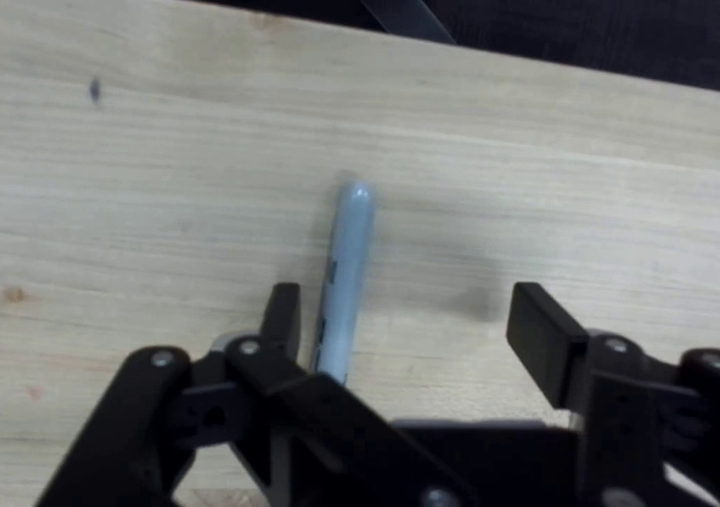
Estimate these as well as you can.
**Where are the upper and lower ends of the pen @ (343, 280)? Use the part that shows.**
(360, 181) and (326, 380)

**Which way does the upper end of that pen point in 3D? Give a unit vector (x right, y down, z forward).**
x=0.17, y=-0.97, z=-0.18

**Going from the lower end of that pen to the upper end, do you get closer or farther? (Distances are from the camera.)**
closer

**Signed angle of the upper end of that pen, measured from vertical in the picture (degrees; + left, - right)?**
-10

